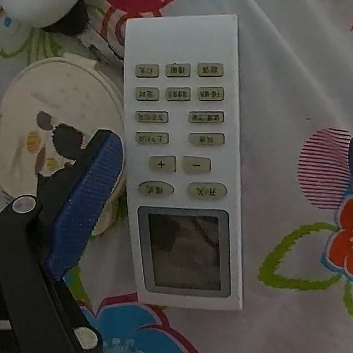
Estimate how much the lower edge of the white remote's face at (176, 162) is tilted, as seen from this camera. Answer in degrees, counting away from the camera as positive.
11
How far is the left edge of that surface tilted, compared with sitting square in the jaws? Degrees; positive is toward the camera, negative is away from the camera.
-4
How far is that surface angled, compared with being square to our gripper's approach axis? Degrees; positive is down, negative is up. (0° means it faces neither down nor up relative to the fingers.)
-24
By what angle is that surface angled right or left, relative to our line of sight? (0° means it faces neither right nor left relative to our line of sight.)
14 degrees left.
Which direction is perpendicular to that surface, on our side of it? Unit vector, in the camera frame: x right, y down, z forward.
x=-0.23, y=0.22, z=-0.95
